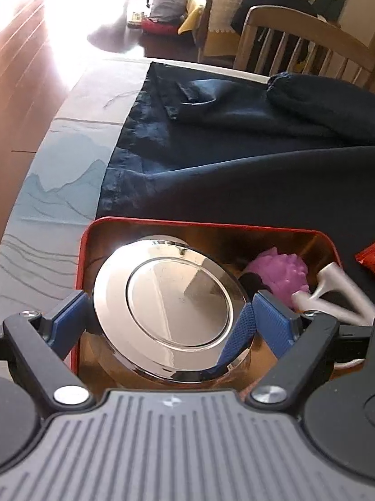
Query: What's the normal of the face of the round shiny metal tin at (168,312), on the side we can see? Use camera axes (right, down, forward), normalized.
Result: x=0.32, y=-0.63, z=-0.70
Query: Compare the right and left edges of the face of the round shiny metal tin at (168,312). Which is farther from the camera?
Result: the right edge
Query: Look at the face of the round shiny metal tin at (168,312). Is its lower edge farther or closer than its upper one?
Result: closer
